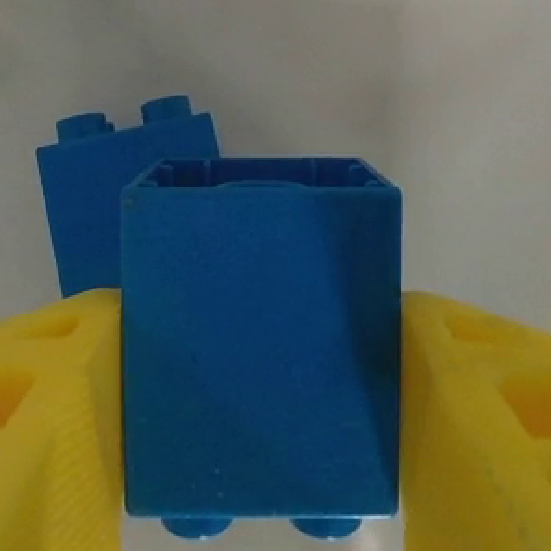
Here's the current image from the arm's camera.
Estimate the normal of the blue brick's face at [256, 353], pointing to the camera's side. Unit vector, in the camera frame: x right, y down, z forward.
[0.05, 0.22, -0.97]
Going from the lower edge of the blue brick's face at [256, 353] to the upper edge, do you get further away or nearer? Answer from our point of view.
nearer
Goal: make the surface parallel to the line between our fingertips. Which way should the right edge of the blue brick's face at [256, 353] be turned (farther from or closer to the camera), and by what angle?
turn it 2° closer to the camera
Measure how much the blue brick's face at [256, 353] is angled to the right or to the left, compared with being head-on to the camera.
1° right
